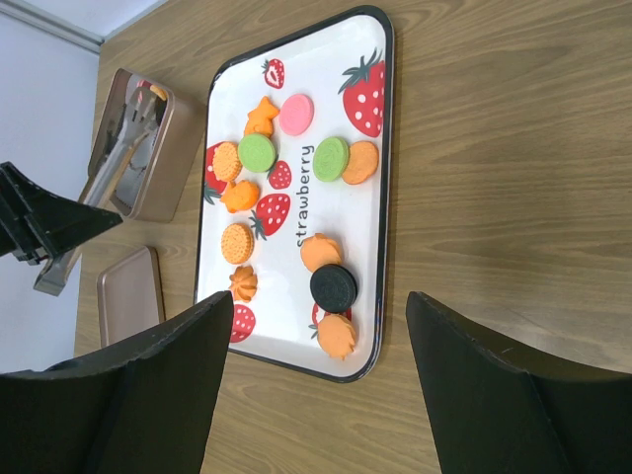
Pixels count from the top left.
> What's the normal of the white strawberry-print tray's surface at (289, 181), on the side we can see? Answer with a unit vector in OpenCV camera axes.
x=-0.61, y=-0.08, z=-0.79
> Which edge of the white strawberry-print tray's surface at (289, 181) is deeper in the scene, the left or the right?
the left edge
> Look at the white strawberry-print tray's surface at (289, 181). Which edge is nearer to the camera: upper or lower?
the lower edge
